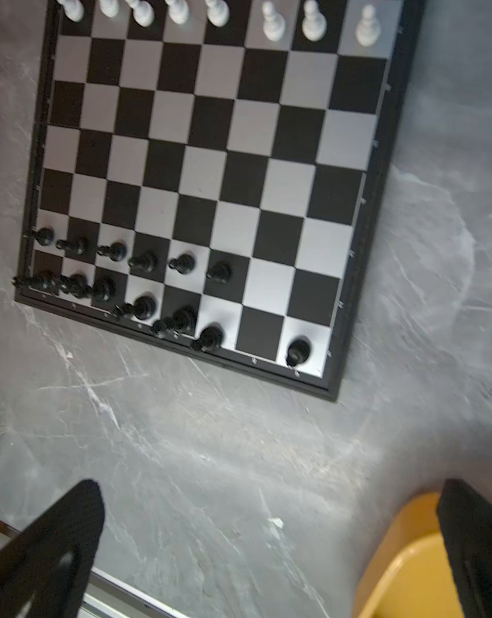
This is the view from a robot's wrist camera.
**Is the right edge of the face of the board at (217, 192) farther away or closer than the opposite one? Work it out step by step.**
Normal (right, down, forward): (-0.33, 0.09, -0.94)
Result: Closer.

